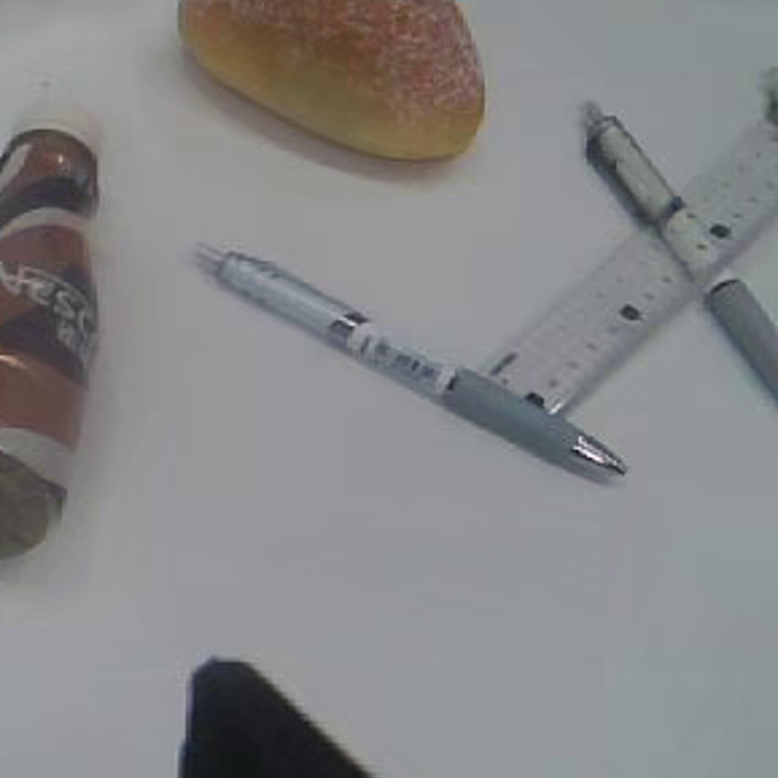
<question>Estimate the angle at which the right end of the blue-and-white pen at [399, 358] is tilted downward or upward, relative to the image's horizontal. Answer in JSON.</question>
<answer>{"direction": "down", "degrees": 28}</answer>
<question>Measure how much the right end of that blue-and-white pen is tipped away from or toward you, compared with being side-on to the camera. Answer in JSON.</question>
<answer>{"direction": "toward", "degrees": 6}</answer>
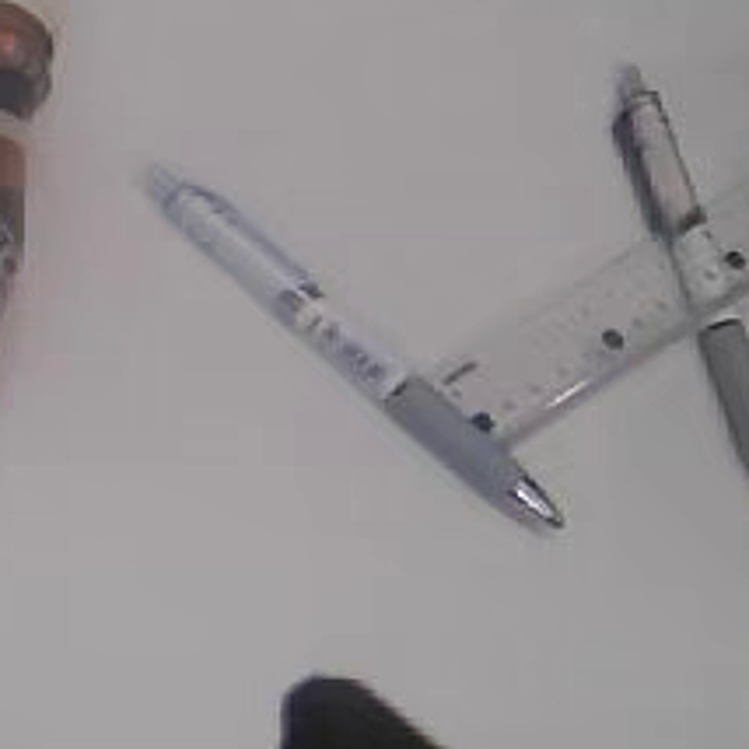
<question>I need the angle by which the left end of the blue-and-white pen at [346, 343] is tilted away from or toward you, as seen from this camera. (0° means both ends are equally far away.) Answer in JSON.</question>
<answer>{"direction": "away", "degrees": 3}</answer>
